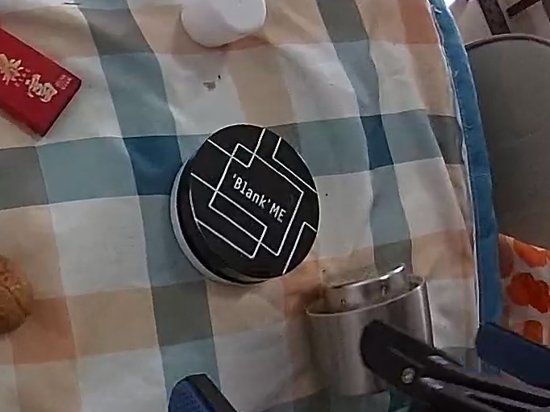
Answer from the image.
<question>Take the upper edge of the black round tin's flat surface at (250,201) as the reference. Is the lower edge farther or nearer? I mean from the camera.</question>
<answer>Nearer</answer>
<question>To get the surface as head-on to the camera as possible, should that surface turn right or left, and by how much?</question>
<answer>Turn it 27° left</answer>
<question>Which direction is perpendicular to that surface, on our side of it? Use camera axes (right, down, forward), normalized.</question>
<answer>x=0.49, y=-0.19, z=-0.85</answer>
